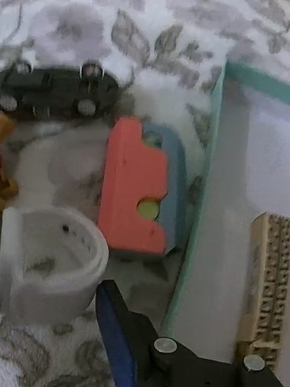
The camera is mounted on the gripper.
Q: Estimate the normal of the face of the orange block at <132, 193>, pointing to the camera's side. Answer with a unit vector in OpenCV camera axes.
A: (0.17, -0.37, -0.91)
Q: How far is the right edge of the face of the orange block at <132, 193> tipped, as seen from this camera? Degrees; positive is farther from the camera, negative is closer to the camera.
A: 8
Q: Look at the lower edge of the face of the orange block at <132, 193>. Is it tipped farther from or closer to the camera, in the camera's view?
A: Closer to the camera.
